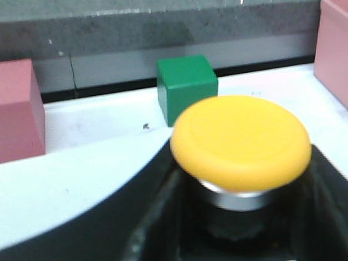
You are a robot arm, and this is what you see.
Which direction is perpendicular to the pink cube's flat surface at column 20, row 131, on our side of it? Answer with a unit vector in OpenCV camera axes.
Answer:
(0.27, 0.67, -0.69)
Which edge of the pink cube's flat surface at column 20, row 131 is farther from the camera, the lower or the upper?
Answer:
Lower
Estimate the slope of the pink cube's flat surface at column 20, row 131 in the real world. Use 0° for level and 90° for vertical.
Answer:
88°
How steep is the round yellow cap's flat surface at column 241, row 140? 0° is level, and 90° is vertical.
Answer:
5°
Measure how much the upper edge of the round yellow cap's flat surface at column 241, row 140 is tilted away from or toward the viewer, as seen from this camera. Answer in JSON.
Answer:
{"direction": "away", "degrees": 51}
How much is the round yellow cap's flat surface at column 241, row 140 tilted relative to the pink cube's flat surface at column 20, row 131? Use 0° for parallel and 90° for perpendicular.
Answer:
84°
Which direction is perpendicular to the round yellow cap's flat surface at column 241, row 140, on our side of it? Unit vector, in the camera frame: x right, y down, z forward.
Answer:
(-0.02, -0.79, -0.62)
